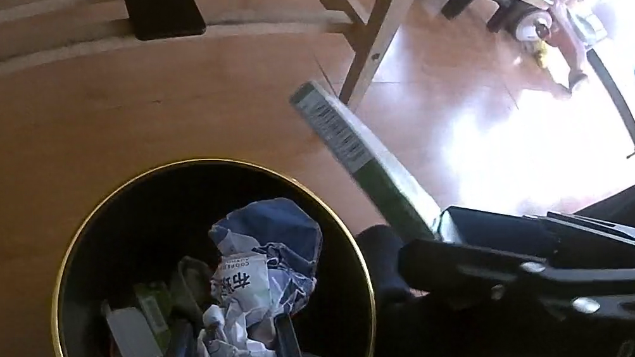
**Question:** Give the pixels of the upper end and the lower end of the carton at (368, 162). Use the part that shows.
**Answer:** (302, 85) and (429, 243)

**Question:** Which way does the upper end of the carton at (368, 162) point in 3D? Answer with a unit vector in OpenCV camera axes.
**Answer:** x=-0.62, y=-0.77, z=0.12

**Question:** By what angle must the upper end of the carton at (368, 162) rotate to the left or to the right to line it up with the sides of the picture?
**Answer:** Turn it 39 degrees right.

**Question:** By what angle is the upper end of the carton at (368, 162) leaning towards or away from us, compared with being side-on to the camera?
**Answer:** 4 degrees away.

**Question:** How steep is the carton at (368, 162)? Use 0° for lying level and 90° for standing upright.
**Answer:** 3 degrees.

